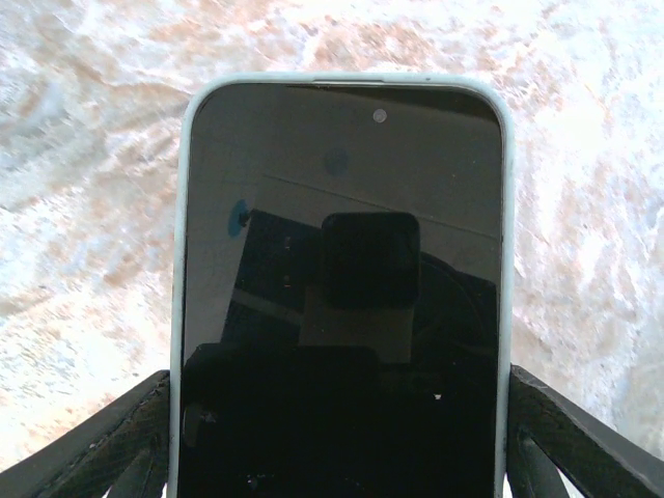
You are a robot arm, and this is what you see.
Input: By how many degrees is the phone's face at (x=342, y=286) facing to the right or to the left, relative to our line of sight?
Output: 0°
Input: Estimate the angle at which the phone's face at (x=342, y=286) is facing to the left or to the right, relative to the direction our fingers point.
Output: 1° to the left
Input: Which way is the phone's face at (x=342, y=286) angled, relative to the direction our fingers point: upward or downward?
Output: upward
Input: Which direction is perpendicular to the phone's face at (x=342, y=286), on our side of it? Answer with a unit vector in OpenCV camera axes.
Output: x=-0.02, y=-0.02, z=-1.00
